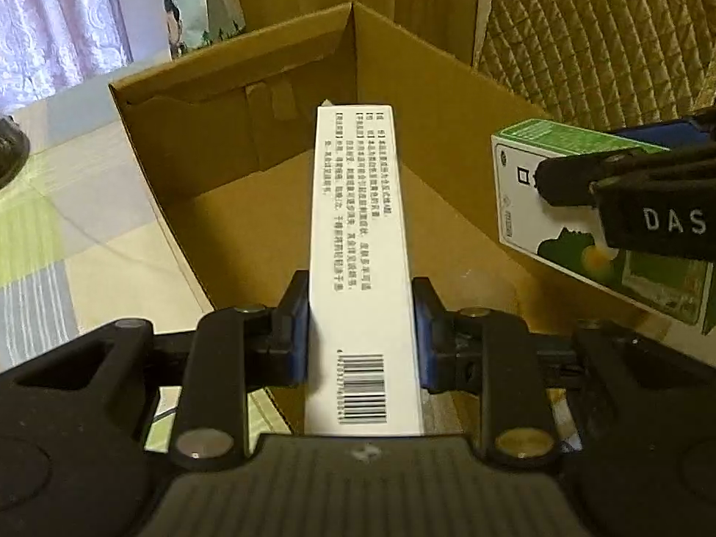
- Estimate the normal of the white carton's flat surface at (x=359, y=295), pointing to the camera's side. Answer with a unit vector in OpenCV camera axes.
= [-0.02, -0.58, -0.82]
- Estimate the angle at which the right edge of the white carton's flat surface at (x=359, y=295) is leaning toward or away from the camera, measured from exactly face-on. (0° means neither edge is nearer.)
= 1° toward
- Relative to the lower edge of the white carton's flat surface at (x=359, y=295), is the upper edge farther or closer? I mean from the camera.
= farther
